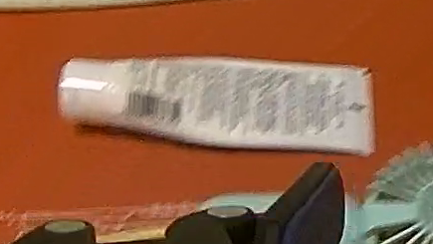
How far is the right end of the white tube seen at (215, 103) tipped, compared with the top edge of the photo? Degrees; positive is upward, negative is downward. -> -4
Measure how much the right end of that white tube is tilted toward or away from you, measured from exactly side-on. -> 0 degrees.
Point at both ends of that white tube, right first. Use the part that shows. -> (374, 113) and (58, 88)
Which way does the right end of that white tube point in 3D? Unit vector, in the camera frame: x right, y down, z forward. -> (1.00, 0.06, 0.00)
